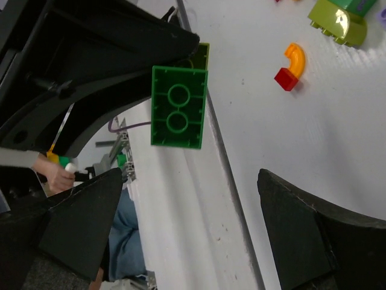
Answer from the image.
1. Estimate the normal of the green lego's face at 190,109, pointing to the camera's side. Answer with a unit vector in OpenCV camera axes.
(0.00, 0.17, -0.99)
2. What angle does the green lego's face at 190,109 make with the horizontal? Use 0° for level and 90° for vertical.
59 degrees.
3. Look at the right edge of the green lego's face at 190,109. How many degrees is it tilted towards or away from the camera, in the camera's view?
Towards by 1 degree.
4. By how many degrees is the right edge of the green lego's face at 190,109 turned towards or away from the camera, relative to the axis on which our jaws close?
Away by 2 degrees.
